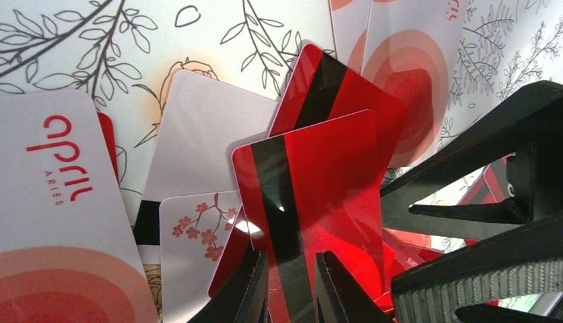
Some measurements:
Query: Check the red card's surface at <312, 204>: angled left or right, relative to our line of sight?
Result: right
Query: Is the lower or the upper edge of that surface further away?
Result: lower
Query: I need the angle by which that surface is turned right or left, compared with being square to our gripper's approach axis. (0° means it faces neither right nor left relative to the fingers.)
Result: right by 29 degrees
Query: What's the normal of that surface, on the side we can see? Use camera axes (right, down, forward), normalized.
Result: [0.45, 0.22, -0.86]
